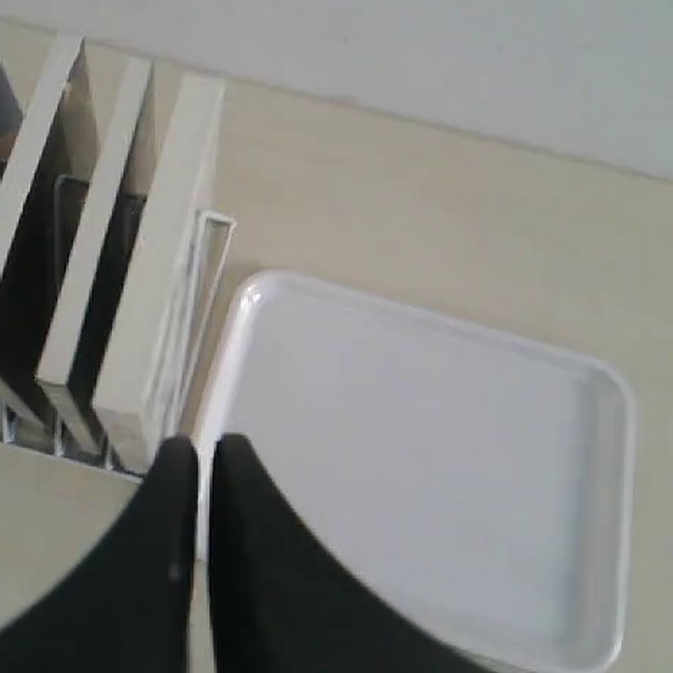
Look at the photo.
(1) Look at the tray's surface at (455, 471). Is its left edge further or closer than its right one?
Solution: closer
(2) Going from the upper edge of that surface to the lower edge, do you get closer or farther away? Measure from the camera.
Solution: closer
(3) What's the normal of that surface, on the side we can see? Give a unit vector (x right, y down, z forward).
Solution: (0.18, -0.32, -0.93)
